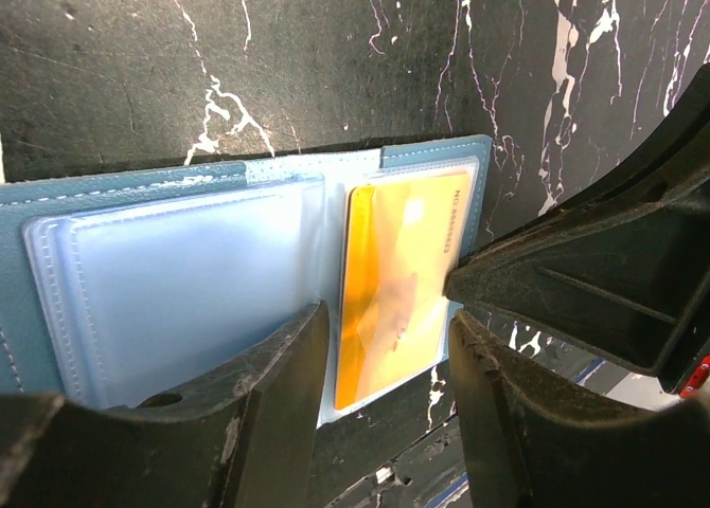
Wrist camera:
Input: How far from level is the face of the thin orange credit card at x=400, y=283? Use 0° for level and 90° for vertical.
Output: 1 deg
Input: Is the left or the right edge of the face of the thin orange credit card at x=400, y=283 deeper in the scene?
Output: the right edge
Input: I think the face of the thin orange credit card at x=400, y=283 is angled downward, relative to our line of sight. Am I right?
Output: yes
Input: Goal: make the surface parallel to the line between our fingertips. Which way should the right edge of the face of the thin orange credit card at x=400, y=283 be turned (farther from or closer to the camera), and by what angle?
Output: turn it closer to the camera by 40 deg
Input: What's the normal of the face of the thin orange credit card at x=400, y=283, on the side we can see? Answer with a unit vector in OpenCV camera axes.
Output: [0.59, 0.36, -0.72]
